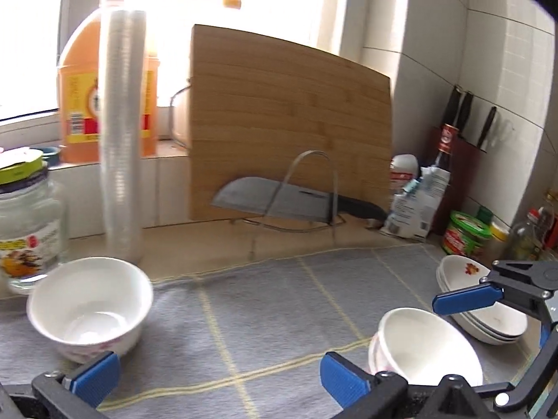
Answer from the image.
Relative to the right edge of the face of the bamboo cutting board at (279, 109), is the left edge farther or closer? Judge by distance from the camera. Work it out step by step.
Normal (right, down, forward): x=0.53, y=0.13, z=-0.84
Result: Closer

